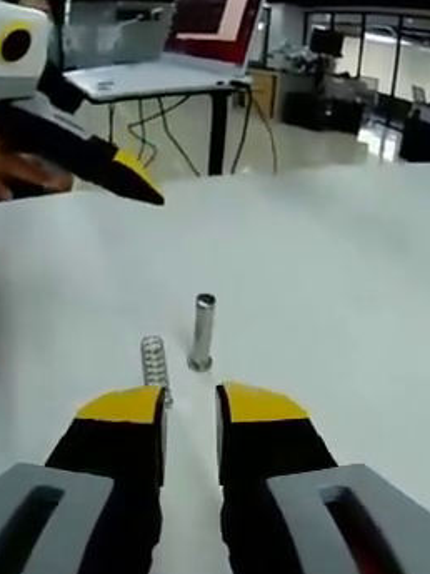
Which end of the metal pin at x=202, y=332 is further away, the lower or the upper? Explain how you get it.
Ends: upper x=207, y=294; lower x=197, y=371
Axis, lower to upper (right, down, forward): [0.10, -0.77, -0.63]
Result: lower
